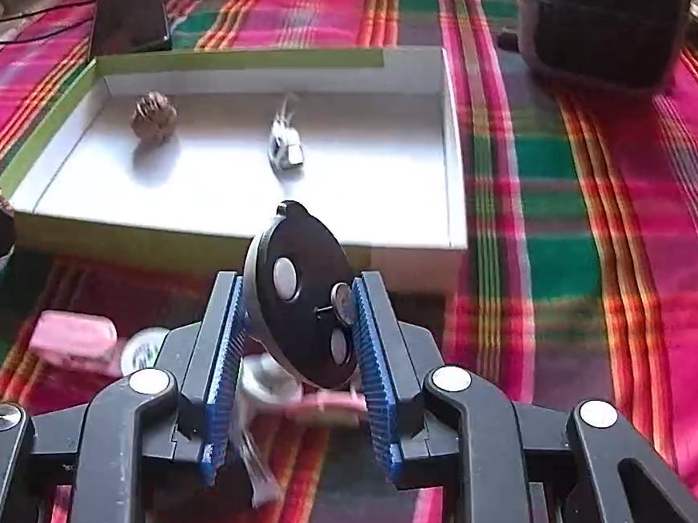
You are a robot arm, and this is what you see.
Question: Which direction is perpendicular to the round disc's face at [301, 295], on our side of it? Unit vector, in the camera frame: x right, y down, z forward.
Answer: x=0.77, y=-0.20, z=-0.60

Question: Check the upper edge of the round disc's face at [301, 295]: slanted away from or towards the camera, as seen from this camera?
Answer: away

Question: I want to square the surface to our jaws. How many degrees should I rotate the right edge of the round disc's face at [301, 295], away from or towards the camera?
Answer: turn it towards the camera by 44 deg

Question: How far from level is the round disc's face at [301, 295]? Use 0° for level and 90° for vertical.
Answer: 55 deg

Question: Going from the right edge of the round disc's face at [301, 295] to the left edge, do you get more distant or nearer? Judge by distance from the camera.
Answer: nearer

